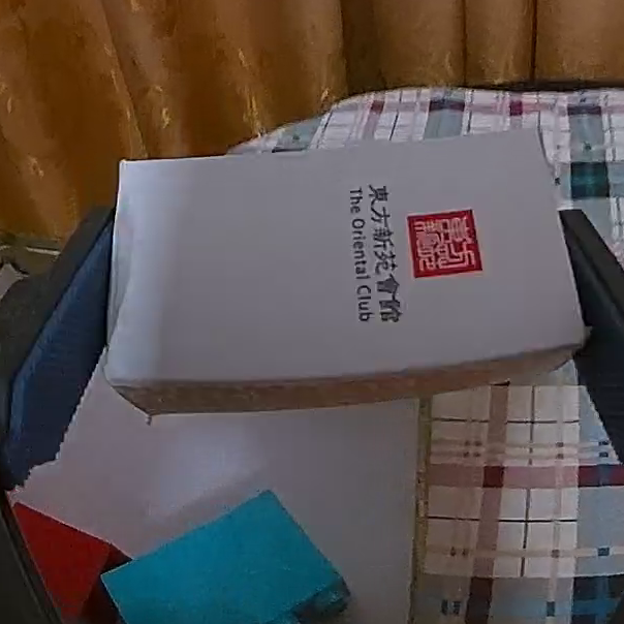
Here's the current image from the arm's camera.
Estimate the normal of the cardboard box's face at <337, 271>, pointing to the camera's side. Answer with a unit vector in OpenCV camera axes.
[-0.09, -0.25, -0.96]
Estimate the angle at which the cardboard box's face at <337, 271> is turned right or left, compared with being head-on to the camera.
Left by 4 degrees
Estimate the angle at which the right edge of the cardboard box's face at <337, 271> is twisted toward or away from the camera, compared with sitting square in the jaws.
Toward the camera by 4 degrees
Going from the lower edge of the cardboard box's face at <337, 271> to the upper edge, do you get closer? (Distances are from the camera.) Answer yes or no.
No
